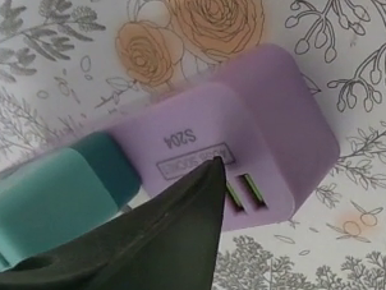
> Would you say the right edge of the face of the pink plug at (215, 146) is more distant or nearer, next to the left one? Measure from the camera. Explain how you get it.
Normal (right, down, forward): [-0.57, 0.49, -0.66]
Result: nearer
